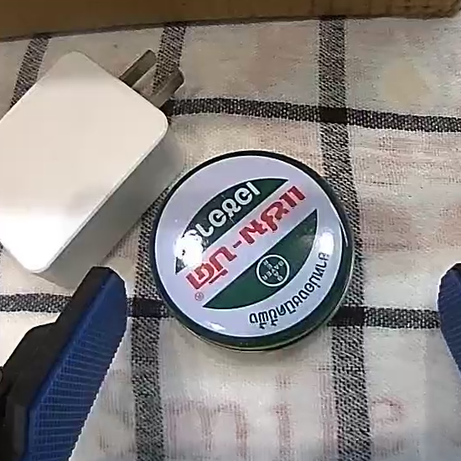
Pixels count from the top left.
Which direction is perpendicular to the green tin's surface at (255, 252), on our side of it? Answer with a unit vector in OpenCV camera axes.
[-0.13, -0.26, -0.96]
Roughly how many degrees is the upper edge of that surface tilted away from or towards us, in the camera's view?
Away from us by 13 degrees
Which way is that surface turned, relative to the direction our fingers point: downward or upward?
Upward
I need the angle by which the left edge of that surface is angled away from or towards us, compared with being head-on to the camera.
Away from us by 5 degrees
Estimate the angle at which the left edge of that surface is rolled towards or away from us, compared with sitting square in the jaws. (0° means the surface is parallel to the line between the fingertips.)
Away from us by 3 degrees
